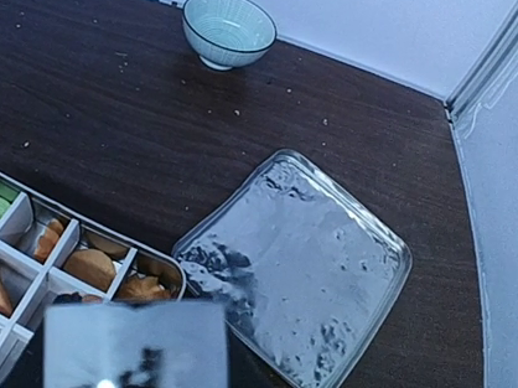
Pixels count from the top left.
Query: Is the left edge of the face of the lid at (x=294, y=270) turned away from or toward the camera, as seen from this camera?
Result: toward
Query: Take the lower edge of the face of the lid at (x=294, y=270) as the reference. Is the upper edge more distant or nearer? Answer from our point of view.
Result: more distant
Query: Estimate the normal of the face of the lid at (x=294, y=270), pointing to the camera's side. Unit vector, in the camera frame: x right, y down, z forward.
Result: (0.36, -0.49, -0.79)
